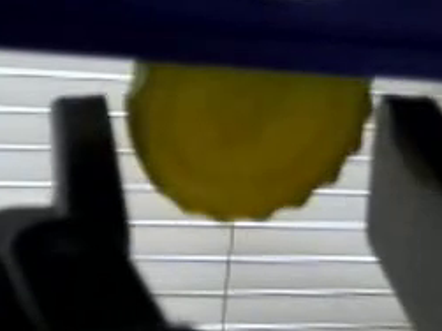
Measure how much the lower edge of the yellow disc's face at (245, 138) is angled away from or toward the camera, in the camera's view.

away from the camera by 25°

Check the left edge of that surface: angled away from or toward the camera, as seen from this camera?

toward the camera

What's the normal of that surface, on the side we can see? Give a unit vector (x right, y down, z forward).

[0.23, 0.42, -0.88]

